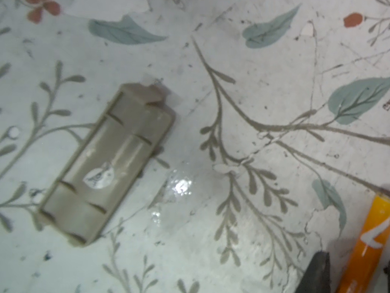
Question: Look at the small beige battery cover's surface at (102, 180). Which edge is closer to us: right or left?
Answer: the right edge

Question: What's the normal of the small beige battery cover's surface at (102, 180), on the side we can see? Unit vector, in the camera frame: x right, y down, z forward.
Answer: (-0.55, 0.00, -0.83)

